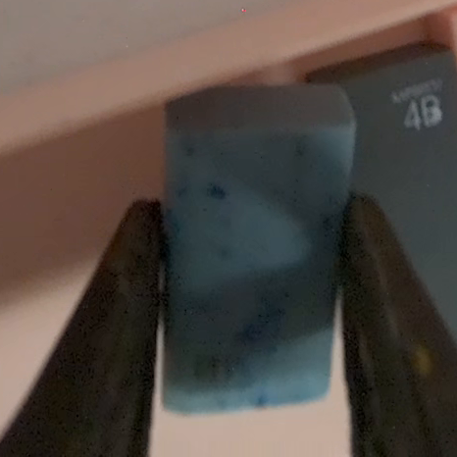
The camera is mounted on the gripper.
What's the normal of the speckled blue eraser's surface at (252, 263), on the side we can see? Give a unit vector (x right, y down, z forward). [0.05, 0.60, -0.80]
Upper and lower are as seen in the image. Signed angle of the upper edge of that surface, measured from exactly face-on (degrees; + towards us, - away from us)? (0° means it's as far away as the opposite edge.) 39
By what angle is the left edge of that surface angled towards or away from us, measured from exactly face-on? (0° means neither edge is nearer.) 6 degrees towards.
